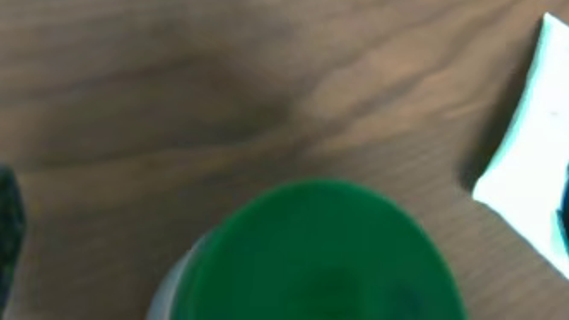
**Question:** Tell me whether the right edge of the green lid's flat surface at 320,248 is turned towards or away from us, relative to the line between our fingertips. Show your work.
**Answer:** Normal (right, down, forward): [0.31, -0.29, -0.91]
Line between the fingertips: [1.00, 0.01, 0.00]
Result: away

